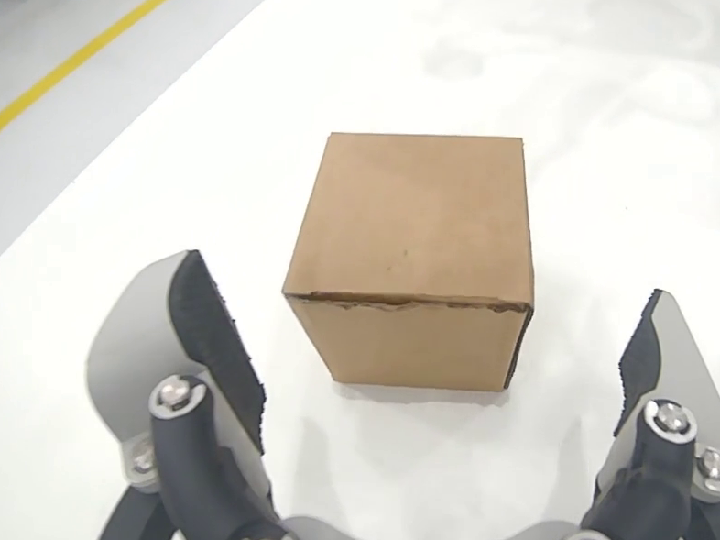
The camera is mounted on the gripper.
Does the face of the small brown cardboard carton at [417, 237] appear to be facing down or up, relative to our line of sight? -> Up.
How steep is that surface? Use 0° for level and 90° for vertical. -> 1°.
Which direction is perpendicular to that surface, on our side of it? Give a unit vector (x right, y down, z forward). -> [-0.19, -0.55, -0.81]
